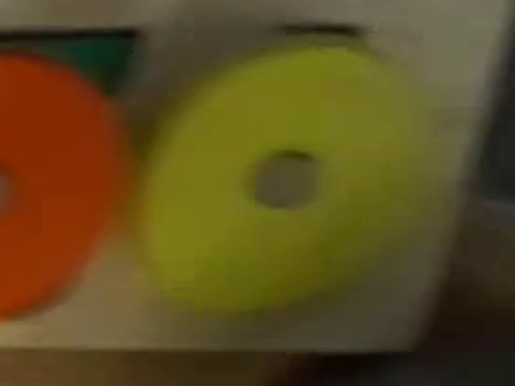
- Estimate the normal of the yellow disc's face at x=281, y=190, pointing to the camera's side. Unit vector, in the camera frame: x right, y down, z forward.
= x=0.30, y=0.16, z=-0.94
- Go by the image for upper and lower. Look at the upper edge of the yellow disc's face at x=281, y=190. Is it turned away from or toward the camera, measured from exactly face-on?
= toward
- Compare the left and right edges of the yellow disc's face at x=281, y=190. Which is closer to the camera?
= left
